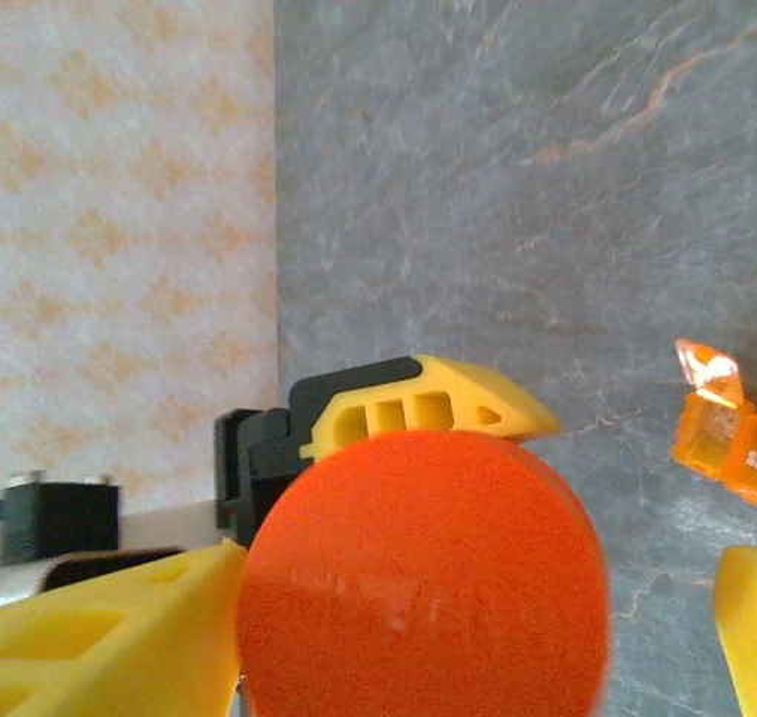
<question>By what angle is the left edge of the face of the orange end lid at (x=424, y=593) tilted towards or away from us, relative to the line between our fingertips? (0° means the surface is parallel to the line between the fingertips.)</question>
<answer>Away from us by 6 degrees.</answer>
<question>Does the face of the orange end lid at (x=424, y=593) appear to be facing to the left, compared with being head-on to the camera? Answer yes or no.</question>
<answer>Yes.</answer>
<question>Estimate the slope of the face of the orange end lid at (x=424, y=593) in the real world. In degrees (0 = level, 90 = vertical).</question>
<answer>46 degrees.</answer>
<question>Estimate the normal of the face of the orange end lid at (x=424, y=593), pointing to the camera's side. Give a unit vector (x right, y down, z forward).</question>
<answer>[-0.28, -0.23, -0.93]</answer>
